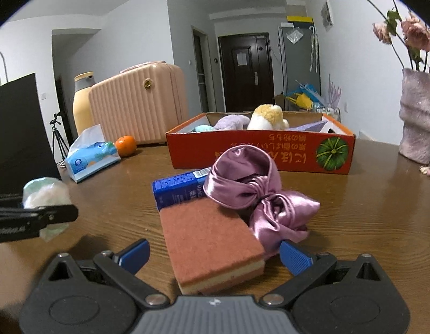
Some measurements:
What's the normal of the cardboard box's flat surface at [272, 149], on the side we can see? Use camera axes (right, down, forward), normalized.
[-0.26, 0.45, -0.86]
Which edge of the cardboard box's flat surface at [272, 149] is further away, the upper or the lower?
The lower edge.
